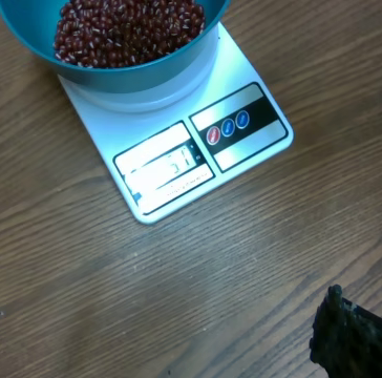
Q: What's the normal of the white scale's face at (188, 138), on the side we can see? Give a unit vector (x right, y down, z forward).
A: (0.11, -0.15, -0.98)
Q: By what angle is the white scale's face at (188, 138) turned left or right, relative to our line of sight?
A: 6 deg right
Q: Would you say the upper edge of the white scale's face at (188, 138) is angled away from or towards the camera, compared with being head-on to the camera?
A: away from the camera
